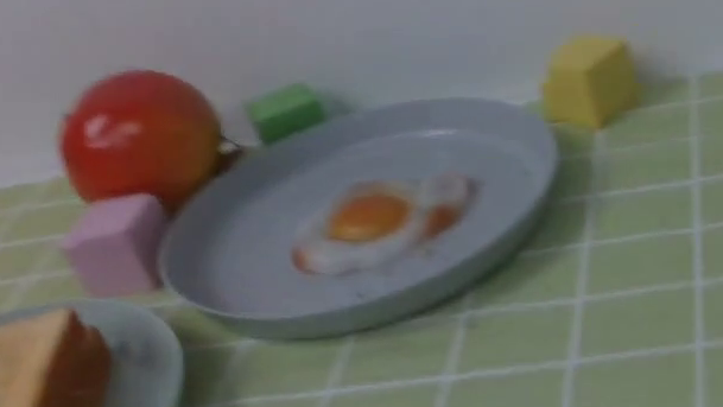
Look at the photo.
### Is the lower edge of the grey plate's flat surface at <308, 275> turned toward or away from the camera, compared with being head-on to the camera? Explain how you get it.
Normal (right, down, forward): [-0.30, -0.81, -0.50]
Result: toward

